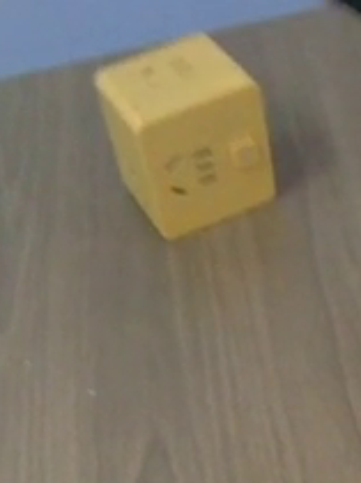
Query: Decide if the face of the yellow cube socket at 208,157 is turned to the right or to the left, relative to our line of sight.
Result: To the right.
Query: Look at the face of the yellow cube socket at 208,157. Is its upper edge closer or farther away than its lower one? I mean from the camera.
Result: Closer.
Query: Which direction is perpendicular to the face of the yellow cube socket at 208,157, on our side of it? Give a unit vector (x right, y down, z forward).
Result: x=0.34, y=0.48, z=-0.81
